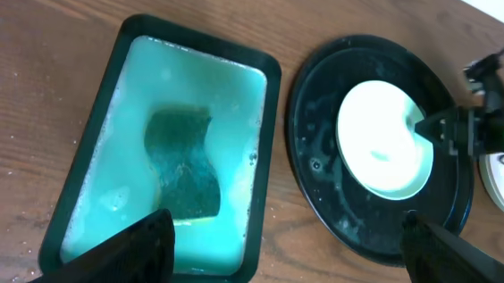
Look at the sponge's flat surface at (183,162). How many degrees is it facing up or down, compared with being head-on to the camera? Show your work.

Normal (right, down, forward): x=0.28, y=-0.22, z=-0.93
Result: Up by 9°.

